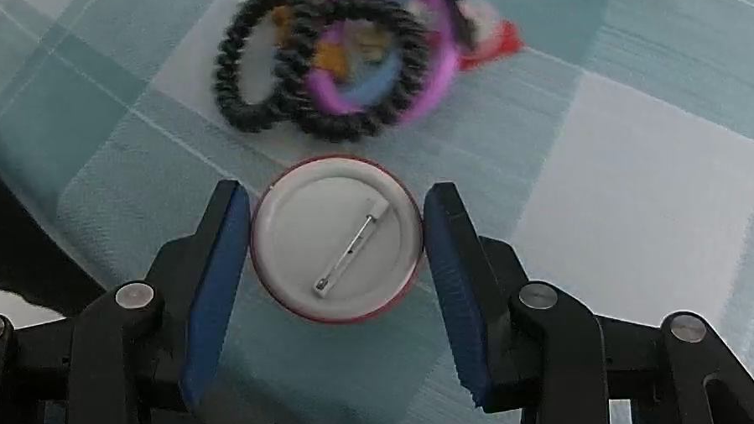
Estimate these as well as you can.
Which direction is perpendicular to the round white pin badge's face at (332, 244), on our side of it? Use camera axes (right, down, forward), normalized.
x=0.02, y=-0.26, z=-0.96
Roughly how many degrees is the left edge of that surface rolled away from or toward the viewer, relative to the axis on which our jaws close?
away from the viewer by 3°
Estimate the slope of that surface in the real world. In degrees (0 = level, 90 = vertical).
9°
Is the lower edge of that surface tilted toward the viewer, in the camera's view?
yes
